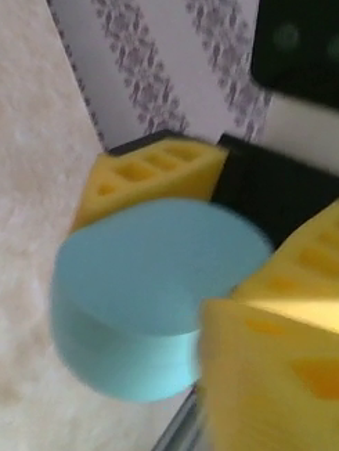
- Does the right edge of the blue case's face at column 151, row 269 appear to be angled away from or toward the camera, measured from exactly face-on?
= Away
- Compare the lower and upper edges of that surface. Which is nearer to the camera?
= Lower
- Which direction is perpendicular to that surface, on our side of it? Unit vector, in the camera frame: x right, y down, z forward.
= [0.20, -0.81, -0.55]
